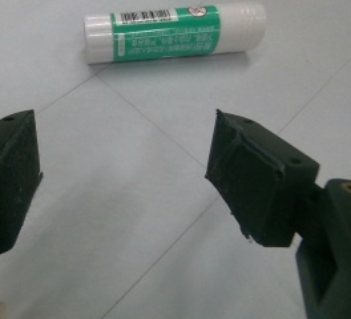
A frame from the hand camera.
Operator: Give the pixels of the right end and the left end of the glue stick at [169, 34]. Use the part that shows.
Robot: [265, 27] and [85, 40]
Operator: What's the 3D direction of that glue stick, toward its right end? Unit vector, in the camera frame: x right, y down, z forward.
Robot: x=0.96, y=-0.09, z=0.27
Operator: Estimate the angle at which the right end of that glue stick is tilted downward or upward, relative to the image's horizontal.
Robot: 4° up
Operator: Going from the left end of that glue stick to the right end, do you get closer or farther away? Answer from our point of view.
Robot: farther away
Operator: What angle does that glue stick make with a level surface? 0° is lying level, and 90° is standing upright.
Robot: 1°
